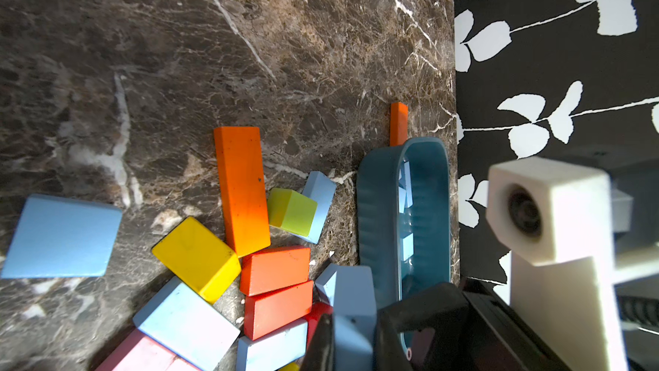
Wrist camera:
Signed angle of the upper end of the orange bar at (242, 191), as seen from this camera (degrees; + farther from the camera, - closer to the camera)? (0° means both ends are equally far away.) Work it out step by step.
Ends: upper (234, 126); lower (250, 255)
Axis, lower to upper (right, down, forward): [-0.09, -0.99, -0.13]
Result: -7
